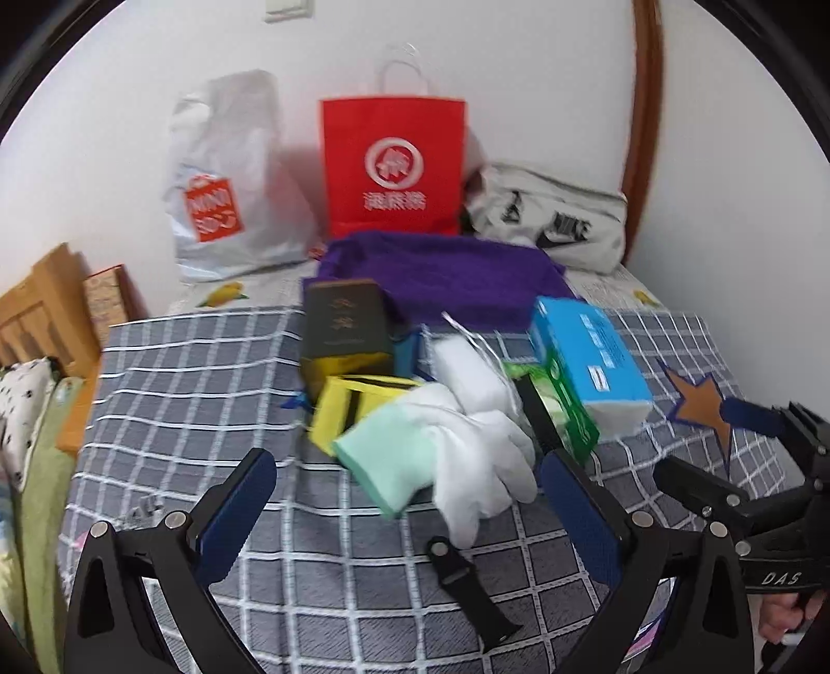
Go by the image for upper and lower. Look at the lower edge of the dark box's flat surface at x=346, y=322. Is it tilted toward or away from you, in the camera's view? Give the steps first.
Normal (right, down, forward): x=0.06, y=-0.76, z=-0.64
Result: Toward.
